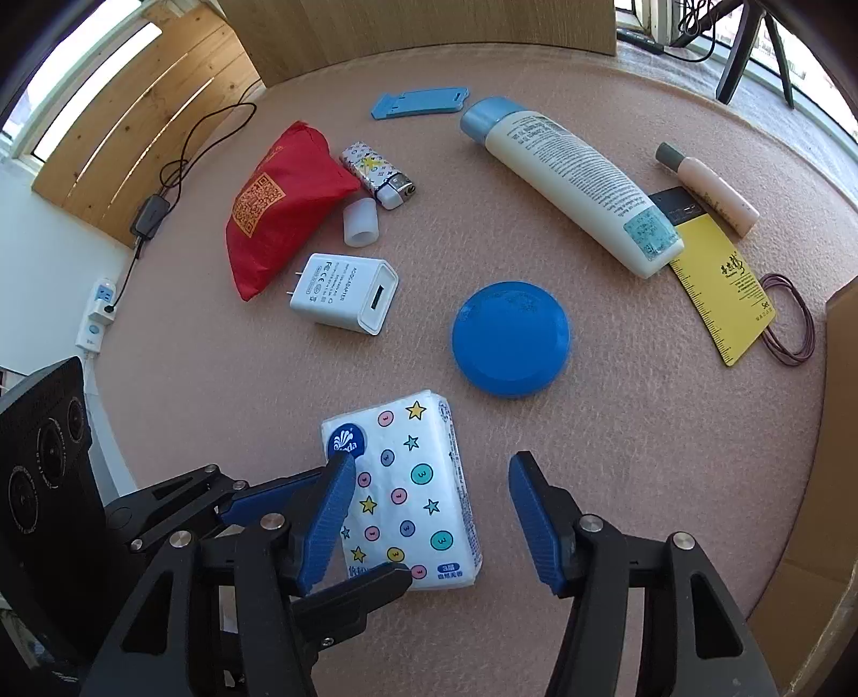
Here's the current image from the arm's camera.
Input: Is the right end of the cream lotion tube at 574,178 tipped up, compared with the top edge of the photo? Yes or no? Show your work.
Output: Ends: right 665,268; left 469,105
Result: No.
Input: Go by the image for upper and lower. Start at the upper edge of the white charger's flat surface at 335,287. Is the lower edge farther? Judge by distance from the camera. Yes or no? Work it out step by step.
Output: Normal (right, down, forward): (-0.30, -0.27, -0.91)
Result: No.
